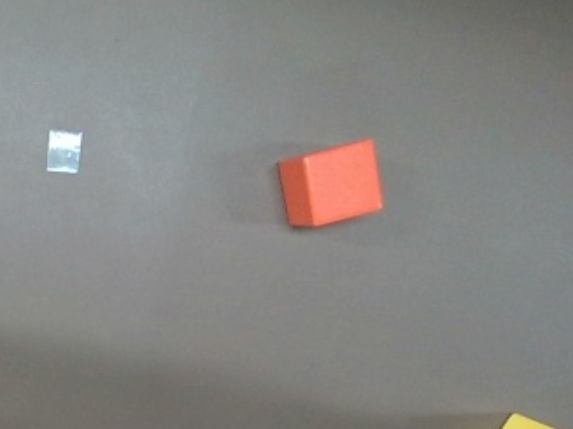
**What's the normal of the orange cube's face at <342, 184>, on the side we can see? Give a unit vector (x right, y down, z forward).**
(0.32, 0.02, -0.95)

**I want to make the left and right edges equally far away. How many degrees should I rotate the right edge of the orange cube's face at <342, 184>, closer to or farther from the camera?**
turn it closer to the camera by 23 degrees

